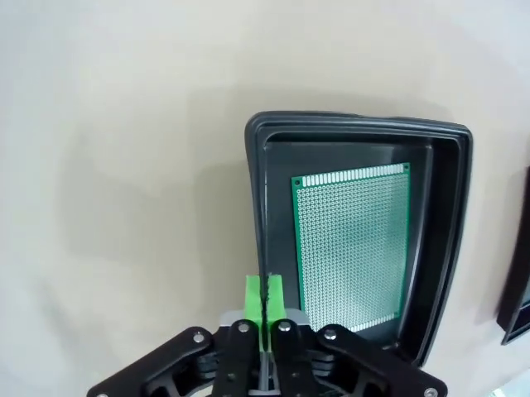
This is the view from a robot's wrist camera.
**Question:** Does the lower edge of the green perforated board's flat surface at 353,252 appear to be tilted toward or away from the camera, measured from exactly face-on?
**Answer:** away from the camera

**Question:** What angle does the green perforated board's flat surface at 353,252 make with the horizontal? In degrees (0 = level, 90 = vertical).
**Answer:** 3°

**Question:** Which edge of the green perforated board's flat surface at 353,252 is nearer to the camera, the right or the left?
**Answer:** the left edge

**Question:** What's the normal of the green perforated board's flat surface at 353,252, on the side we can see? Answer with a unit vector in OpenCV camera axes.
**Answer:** [0.15, 0.23, -0.96]

